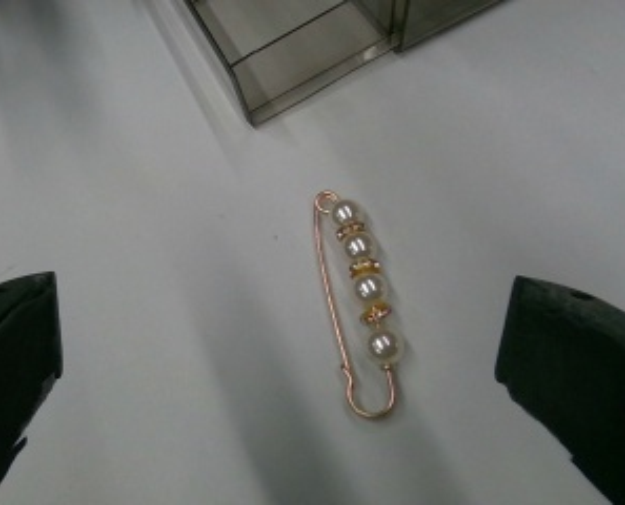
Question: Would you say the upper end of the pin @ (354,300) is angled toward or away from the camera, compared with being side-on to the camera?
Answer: Away

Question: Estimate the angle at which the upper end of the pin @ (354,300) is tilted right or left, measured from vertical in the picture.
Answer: Left by 13 degrees

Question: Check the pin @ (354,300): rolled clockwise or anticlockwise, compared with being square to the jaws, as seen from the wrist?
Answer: Anticlockwise

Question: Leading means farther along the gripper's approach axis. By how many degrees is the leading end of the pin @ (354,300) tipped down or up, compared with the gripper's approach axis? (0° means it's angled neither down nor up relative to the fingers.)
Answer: Up by 50 degrees

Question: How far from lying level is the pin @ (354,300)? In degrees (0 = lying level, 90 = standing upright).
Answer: 0 degrees

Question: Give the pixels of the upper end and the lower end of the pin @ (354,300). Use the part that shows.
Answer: (329,190) and (382,417)

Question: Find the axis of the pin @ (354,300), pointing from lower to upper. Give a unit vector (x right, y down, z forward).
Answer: x=-0.19, y=-0.91, z=0.37

